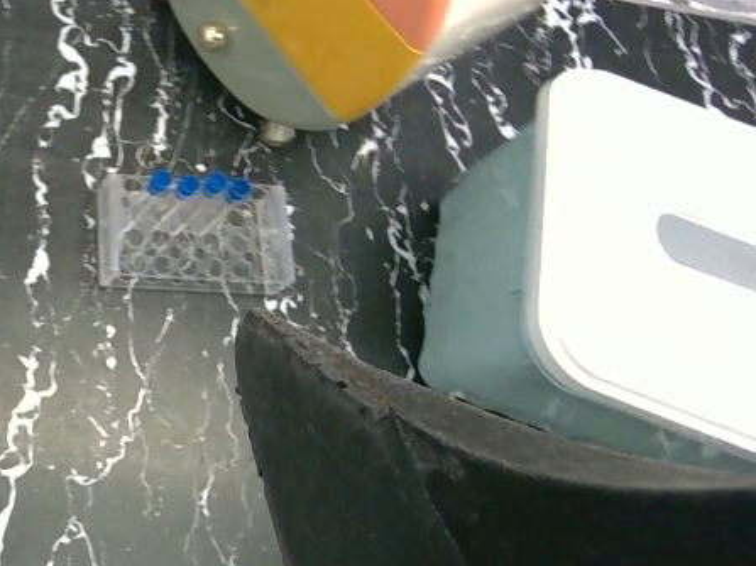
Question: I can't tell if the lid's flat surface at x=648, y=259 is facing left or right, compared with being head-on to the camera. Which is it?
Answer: right

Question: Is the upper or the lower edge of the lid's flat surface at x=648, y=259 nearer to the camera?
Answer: the lower edge

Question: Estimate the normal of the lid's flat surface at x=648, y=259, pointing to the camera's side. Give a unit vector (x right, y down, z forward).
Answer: (0.52, -0.30, -0.80)

